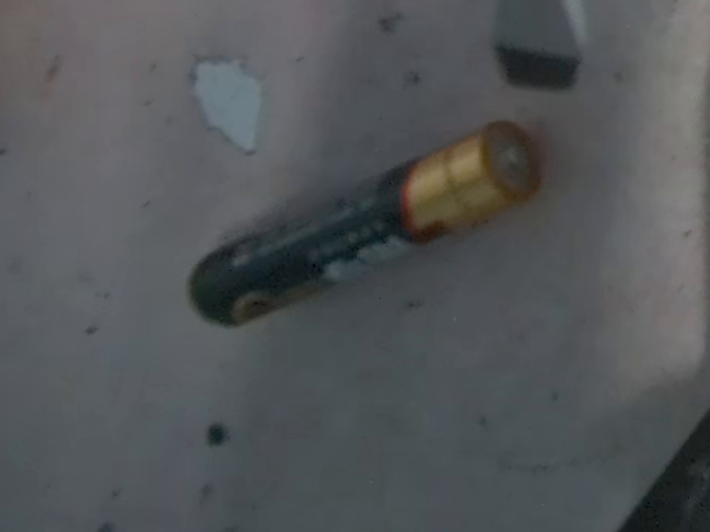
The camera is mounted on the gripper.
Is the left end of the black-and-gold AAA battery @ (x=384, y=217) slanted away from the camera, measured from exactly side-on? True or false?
true
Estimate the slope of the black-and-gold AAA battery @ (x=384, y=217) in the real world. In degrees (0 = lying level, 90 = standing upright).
1 degree
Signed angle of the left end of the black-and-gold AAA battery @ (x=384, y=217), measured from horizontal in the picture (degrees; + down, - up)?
24
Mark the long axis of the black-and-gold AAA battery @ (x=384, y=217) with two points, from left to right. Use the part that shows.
(x=191, y=304) and (x=536, y=148)
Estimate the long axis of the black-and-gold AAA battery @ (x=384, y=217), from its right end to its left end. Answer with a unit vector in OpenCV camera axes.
x=-0.66, y=0.27, z=0.70
